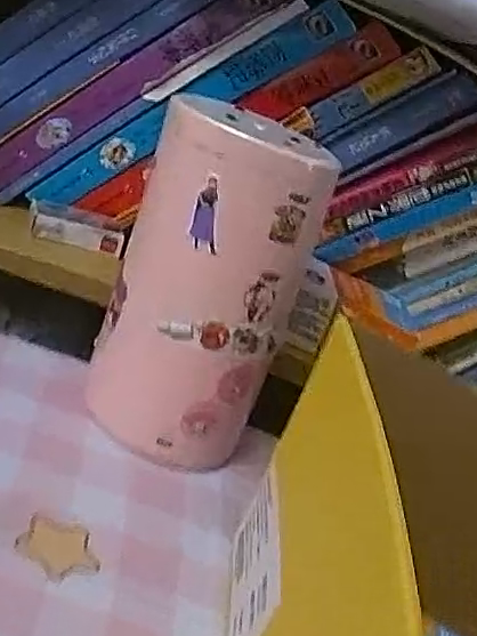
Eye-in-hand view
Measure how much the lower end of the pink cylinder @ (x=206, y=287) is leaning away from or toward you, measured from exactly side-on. away from me by 20°
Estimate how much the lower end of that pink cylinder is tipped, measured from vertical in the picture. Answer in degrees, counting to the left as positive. 19
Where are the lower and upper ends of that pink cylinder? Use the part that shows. (x=142, y=459) and (x=260, y=114)
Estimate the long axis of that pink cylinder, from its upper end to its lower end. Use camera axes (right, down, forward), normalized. (-0.37, 0.87, 0.34)
